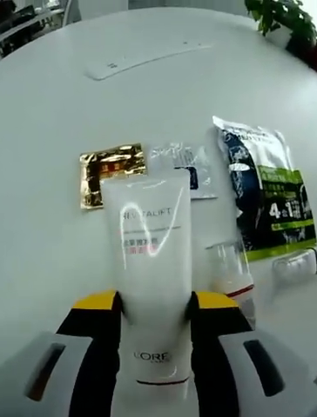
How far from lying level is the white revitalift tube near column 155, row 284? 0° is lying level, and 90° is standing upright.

21°

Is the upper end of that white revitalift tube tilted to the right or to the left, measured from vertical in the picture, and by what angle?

4° left

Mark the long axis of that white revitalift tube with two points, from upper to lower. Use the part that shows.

column 147, row 171 and column 163, row 393

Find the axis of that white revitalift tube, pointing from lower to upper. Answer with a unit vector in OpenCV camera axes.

(-0.08, -1.00, -0.05)

